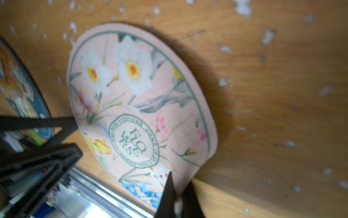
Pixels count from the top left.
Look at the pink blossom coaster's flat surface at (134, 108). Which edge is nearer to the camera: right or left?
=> The right edge
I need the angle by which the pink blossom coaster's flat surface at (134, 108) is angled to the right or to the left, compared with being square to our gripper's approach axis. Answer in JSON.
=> {"direction": "left", "degrees": 25}
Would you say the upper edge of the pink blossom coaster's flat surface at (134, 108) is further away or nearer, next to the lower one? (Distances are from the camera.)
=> Nearer
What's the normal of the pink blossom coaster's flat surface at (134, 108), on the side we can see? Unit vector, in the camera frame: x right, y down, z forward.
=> x=-0.44, y=0.39, z=-0.81
